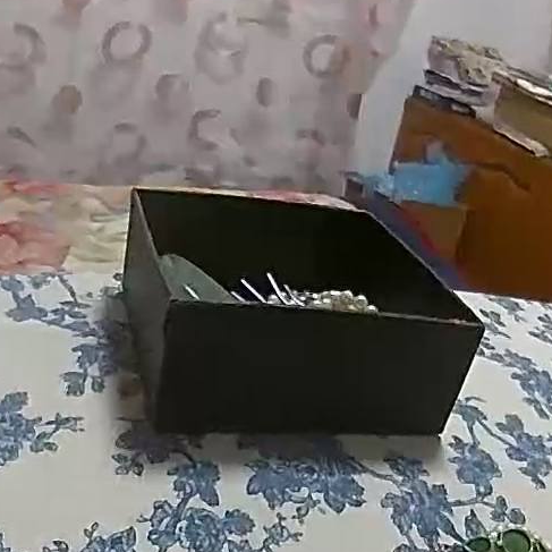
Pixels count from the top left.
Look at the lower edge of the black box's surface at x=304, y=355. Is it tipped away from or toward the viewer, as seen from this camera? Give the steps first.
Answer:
Normal (right, down, forward): x=0.26, y=0.44, z=-0.86
Result: away
